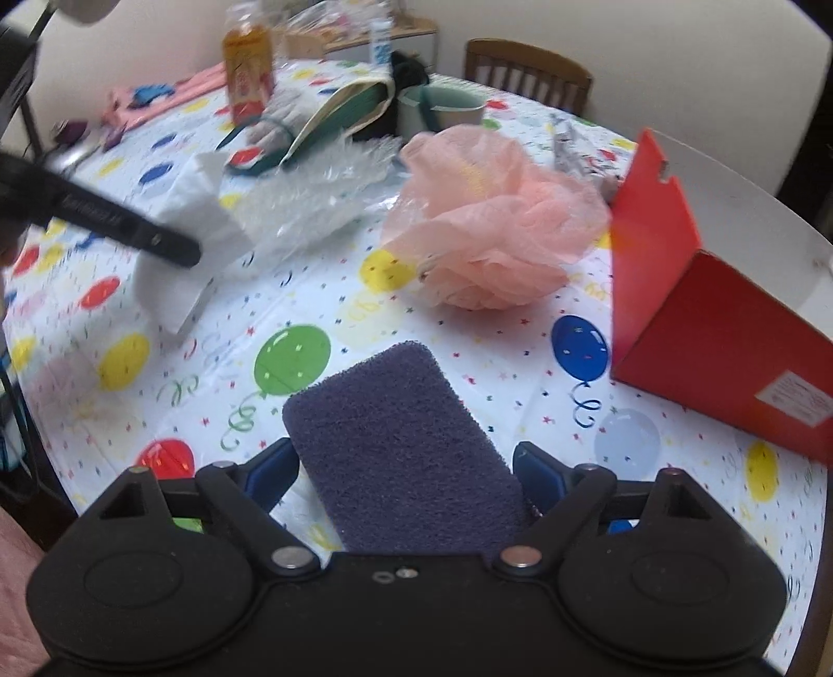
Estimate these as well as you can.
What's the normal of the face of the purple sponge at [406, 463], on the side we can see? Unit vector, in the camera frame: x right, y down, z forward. (0.07, -0.54, -0.84)
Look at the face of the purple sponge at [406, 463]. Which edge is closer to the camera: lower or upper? lower
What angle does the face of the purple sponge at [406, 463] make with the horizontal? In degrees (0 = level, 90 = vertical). 4 degrees
